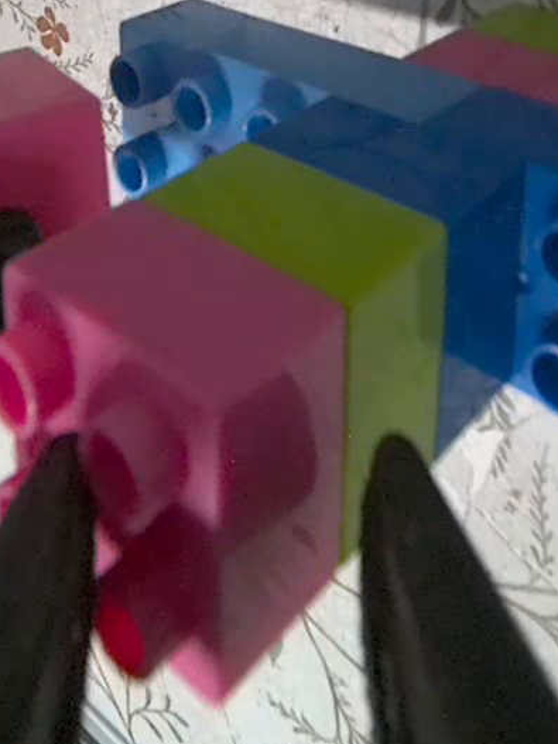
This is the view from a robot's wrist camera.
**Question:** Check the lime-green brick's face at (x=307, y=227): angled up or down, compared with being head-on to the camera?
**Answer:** up

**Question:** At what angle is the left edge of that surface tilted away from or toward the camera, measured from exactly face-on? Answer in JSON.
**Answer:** {"direction": "toward", "degrees": 5}

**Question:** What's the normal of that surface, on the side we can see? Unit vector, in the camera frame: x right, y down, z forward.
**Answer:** [0.04, -0.78, -0.63]

